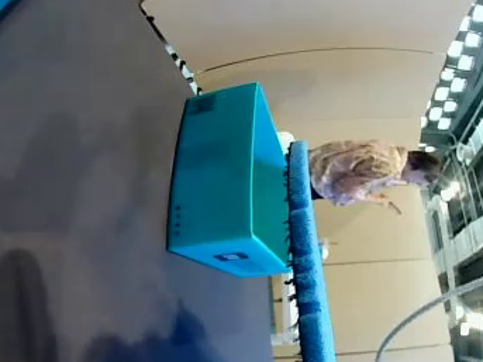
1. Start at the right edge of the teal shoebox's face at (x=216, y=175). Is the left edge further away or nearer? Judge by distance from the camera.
further away
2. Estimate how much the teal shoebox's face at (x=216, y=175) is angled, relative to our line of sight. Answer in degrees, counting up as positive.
28
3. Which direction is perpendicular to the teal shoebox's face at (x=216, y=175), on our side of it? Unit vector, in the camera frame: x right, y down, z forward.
(-0.34, -0.41, -0.85)
